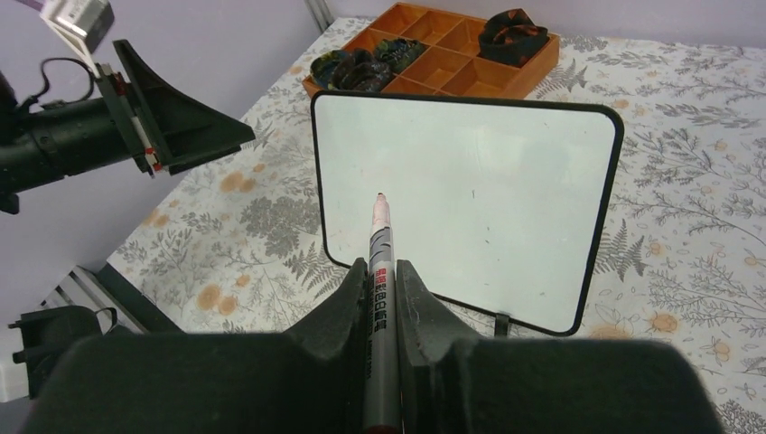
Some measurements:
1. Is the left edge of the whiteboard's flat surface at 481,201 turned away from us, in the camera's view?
yes
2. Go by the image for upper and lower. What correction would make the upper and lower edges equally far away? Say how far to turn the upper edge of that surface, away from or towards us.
turn it 21° away from us
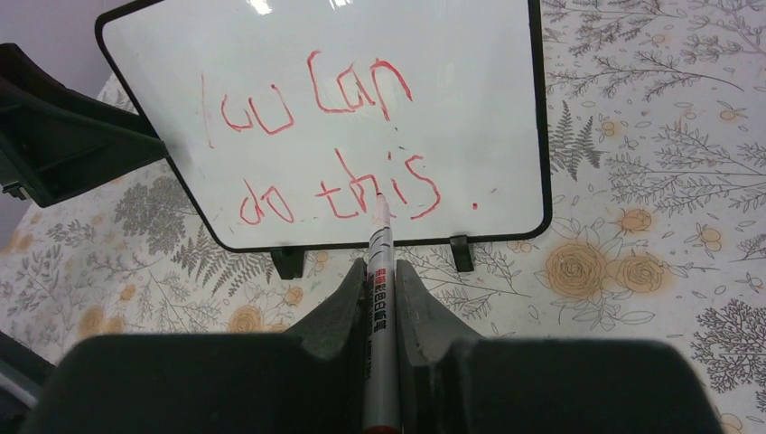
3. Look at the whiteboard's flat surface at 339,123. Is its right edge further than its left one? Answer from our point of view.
no
